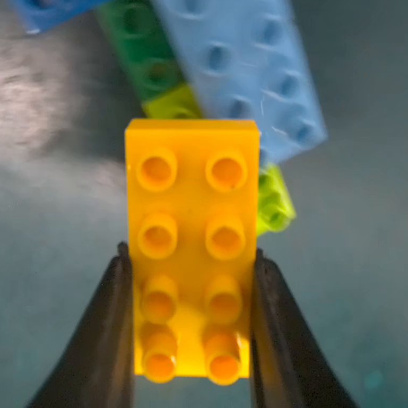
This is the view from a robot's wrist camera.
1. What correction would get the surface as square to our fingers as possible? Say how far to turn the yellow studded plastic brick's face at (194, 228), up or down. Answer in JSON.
{"turn": "down", "degrees": 19}
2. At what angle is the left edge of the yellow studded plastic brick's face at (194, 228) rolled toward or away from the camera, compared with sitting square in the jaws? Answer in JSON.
{"direction": "none", "degrees": 0}
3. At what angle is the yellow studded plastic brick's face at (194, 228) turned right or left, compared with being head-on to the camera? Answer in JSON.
{"direction": "none", "degrees": 0}
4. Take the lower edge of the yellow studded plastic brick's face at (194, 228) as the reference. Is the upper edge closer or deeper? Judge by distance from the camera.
closer
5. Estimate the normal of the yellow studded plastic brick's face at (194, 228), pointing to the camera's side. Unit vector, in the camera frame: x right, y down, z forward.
(0.02, 0.42, -0.91)
